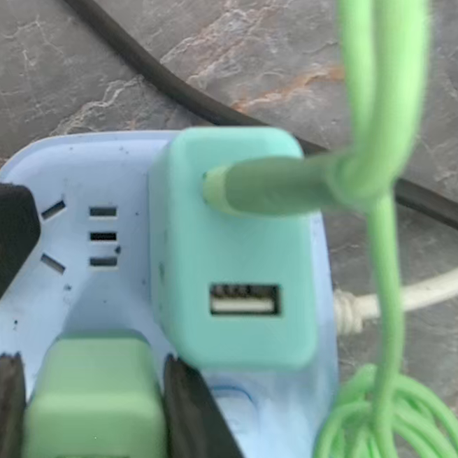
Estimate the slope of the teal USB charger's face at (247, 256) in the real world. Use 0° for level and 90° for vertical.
3 degrees
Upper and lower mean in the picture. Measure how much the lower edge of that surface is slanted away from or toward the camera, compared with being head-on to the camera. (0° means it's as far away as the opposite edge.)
Away from the camera by 8 degrees
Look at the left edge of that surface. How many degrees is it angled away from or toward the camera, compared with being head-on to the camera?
Toward the camera by 13 degrees
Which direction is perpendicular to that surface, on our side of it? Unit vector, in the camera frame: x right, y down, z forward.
(0.19, 0.10, -0.98)
